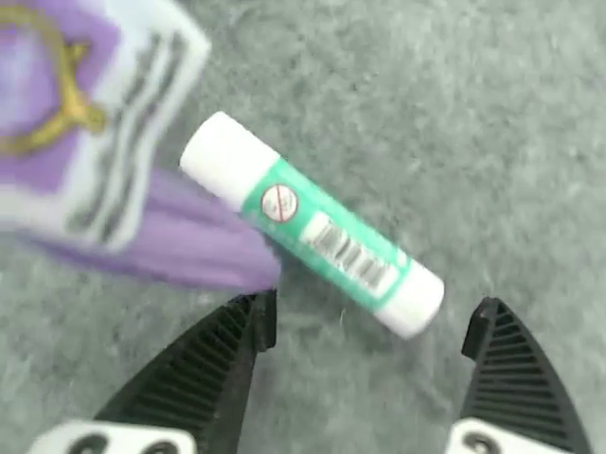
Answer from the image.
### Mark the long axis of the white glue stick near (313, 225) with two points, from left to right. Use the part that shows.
(193, 135) and (434, 316)

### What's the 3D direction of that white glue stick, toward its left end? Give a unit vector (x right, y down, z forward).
(-0.80, -0.60, -0.04)

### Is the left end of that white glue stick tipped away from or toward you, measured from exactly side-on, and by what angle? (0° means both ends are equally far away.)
Toward by 4 degrees

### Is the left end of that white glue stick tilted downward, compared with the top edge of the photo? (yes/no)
No

